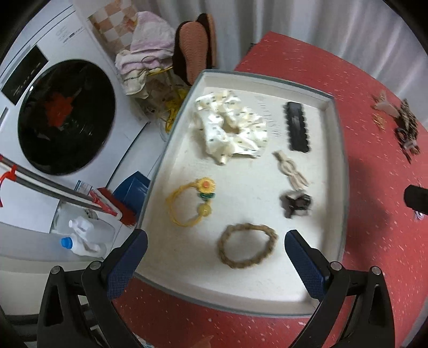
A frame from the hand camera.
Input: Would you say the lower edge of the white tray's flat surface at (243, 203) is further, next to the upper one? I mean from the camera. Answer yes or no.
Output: No.
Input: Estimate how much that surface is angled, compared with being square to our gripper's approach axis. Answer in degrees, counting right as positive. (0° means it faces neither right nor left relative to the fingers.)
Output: -8
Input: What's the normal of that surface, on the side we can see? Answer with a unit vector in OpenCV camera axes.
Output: (-0.11, -0.35, -0.93)
